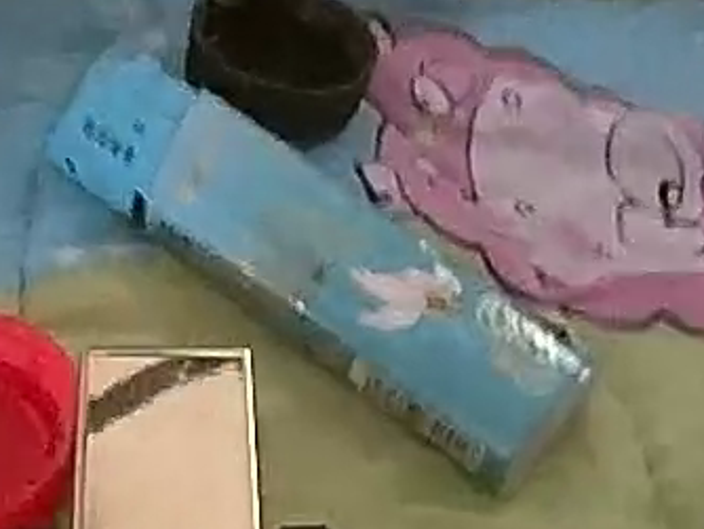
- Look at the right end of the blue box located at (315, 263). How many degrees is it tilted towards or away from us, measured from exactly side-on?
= 22 deg towards
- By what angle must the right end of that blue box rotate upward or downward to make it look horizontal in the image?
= Turn it 37 deg up
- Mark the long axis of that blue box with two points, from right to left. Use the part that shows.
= (552, 443) and (76, 85)
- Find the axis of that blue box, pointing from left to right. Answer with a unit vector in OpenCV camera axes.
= [0.76, 0.56, -0.33]
